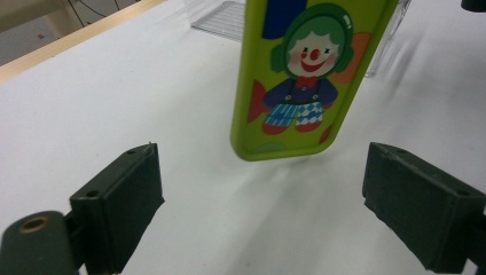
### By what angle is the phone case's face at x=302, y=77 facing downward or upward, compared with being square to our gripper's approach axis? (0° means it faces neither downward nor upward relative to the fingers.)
down by 21°

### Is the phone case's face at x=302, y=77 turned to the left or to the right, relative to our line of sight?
right

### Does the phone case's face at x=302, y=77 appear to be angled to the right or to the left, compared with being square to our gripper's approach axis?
right

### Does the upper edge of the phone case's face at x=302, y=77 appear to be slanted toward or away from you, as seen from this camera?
toward

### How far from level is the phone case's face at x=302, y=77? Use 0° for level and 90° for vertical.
79°

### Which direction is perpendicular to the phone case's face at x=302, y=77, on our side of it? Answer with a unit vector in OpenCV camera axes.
(0.24, 0.61, -0.76)

